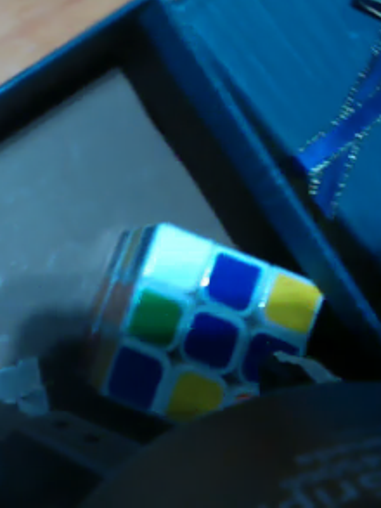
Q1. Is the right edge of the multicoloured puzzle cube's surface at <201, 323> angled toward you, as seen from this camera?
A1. no

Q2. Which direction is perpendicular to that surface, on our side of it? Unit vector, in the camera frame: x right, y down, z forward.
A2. (0.27, -0.03, -0.96)

